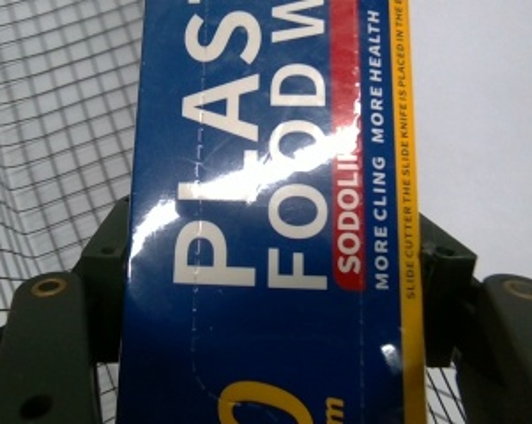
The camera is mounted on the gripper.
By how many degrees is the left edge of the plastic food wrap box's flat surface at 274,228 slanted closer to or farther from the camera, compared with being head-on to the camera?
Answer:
closer by 2°
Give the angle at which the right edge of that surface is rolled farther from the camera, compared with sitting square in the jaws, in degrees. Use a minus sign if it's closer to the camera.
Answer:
-6
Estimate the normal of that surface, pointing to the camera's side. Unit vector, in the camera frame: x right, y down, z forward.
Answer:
(0.02, -0.15, -0.99)
